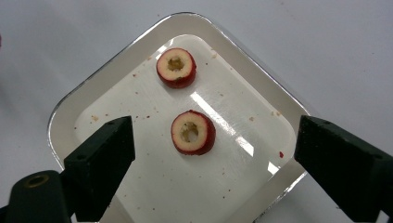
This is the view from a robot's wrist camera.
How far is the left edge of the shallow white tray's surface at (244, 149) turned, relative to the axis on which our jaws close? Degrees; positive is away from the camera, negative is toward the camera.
6

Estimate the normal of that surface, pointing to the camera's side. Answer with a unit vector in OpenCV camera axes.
(-0.10, -0.24, -0.97)

